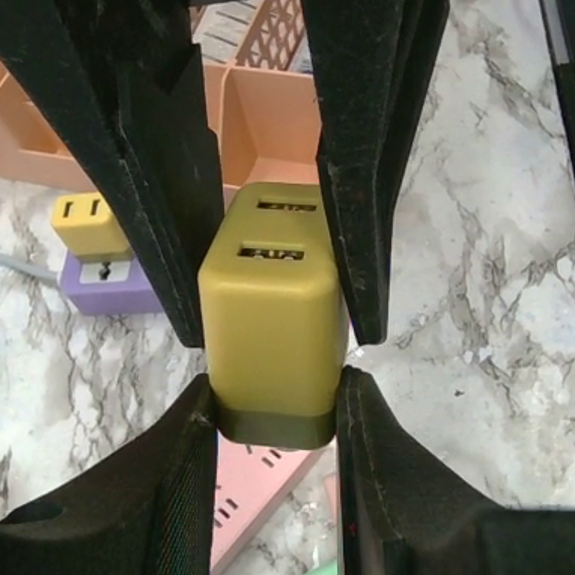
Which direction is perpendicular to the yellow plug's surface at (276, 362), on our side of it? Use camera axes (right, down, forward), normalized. x=-0.14, y=0.54, z=-0.83
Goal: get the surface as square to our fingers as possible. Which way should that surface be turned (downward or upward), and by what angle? Turn it down by 16°
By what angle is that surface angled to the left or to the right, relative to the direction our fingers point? Left by 7°
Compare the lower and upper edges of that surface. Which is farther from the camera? Lower
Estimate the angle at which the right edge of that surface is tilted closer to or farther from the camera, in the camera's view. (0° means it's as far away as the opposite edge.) Closer by 11°
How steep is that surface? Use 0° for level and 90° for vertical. 62°
